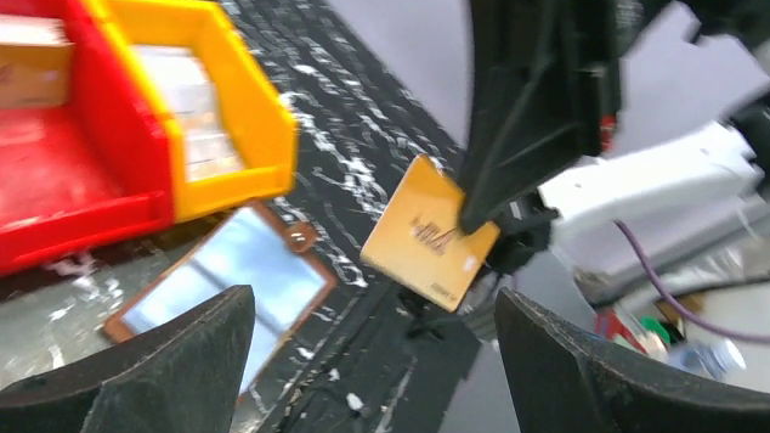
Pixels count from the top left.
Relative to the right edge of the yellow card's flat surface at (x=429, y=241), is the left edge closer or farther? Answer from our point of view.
Closer

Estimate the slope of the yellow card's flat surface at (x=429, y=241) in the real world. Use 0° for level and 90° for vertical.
45°

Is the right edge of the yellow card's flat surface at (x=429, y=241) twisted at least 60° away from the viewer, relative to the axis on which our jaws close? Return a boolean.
False

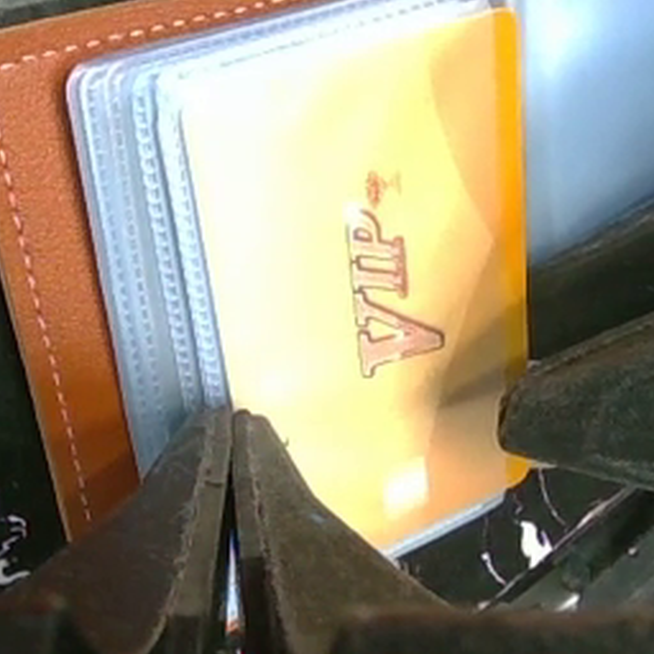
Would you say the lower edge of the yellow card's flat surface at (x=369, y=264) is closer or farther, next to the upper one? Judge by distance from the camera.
Farther

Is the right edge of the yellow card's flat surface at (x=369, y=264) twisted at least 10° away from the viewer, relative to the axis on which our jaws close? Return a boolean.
True

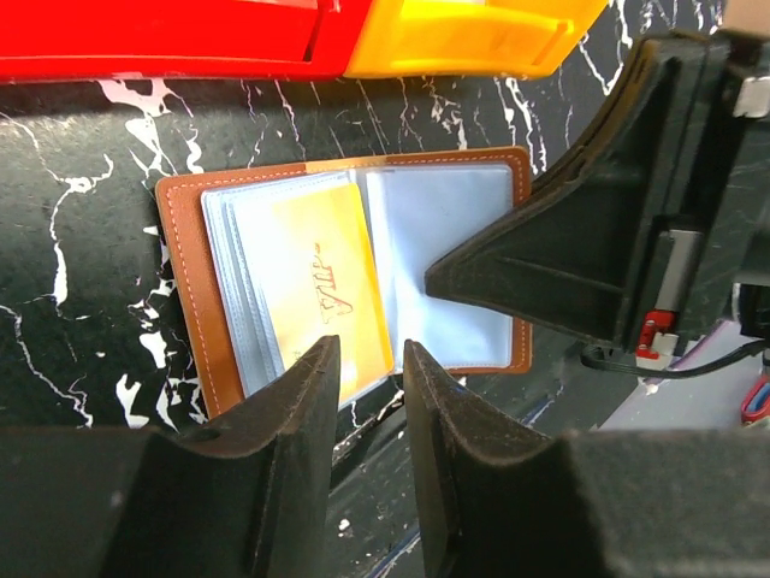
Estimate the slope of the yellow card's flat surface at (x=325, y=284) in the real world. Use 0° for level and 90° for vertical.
5°

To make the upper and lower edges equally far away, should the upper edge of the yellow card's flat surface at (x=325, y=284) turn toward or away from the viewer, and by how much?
Turn it away from the viewer by 3°

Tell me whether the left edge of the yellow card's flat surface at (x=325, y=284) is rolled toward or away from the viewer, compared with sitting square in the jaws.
Toward

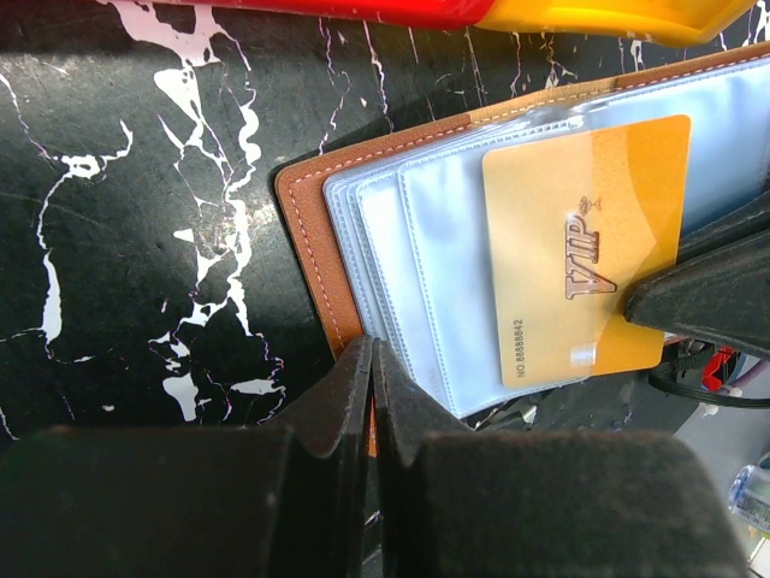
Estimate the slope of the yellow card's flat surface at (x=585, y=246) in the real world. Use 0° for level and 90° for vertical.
36°

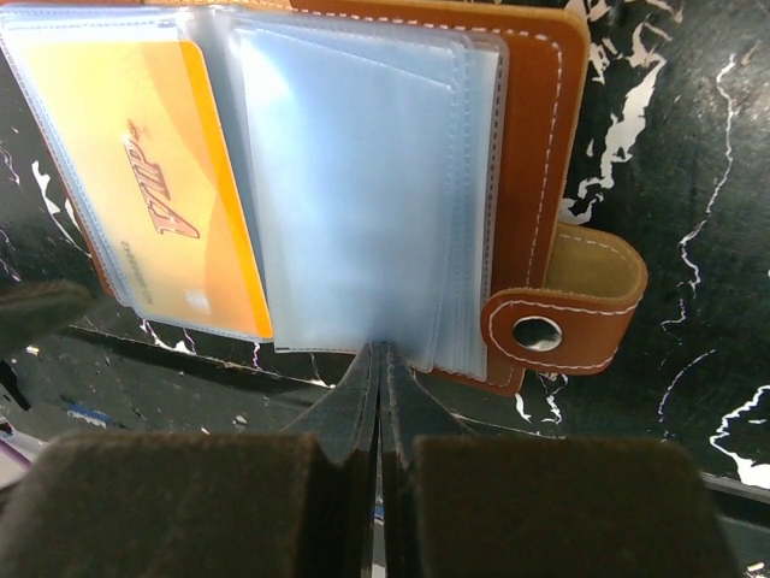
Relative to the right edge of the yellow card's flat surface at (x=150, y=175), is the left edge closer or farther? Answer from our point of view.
Farther

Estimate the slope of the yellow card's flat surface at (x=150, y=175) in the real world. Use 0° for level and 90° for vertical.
4°

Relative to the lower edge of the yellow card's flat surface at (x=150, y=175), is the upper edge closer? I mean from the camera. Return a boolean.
True

